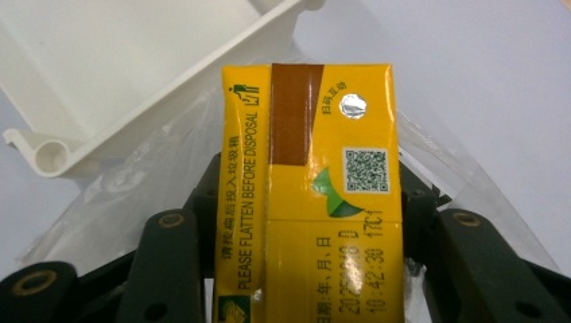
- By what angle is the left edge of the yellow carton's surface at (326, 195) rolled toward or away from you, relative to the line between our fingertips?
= away by 2°
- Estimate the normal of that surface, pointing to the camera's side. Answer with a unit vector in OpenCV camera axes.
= x=-0.02, y=-0.23, z=-0.97
